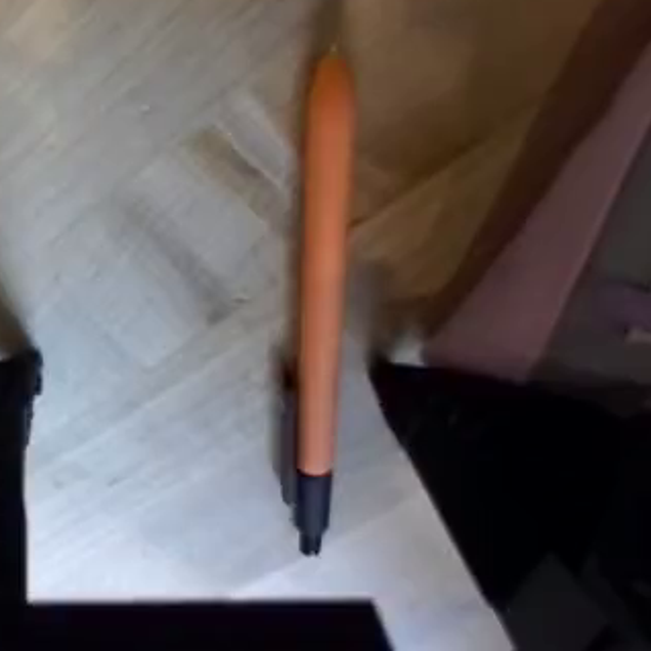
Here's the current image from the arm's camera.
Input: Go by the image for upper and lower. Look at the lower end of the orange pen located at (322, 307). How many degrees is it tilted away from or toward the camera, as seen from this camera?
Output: Away from the camera by 29 degrees.
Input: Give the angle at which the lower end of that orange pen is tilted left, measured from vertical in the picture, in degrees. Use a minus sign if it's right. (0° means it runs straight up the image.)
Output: 3
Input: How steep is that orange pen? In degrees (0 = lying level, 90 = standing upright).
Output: 2 degrees.
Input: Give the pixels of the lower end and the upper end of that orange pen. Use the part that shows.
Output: (311, 554) and (333, 50)
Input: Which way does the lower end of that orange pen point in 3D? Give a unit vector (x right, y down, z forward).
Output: (-0.03, 0.88, 0.47)
